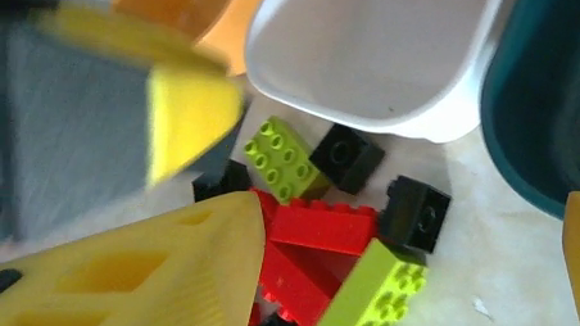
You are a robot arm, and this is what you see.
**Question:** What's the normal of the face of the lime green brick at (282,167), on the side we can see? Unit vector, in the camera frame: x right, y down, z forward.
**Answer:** (-0.63, -0.28, -0.72)

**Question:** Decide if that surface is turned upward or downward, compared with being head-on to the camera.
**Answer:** Upward

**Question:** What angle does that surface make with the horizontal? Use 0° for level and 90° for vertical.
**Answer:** 1°

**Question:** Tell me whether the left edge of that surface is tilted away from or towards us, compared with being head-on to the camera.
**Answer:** Away from us

